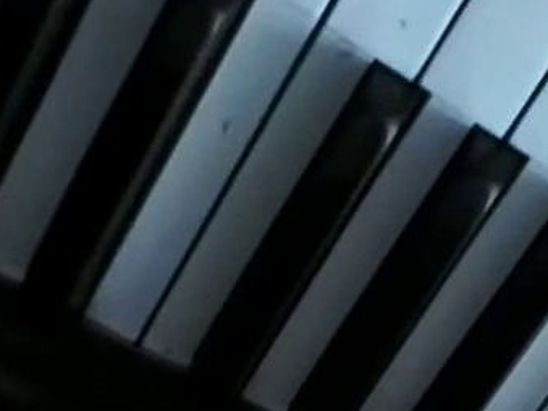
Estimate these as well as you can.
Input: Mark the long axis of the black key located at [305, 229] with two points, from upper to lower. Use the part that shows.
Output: [399, 74] and [210, 386]
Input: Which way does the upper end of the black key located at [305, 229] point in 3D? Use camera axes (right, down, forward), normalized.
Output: (0.45, -0.77, -0.45)
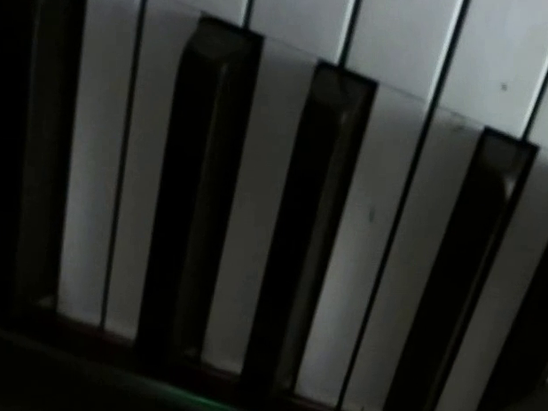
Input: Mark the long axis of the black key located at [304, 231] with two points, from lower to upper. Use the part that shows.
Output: [264, 394] and [343, 70]
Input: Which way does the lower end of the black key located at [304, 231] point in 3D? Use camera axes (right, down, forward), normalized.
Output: (-0.19, 0.87, 0.45)
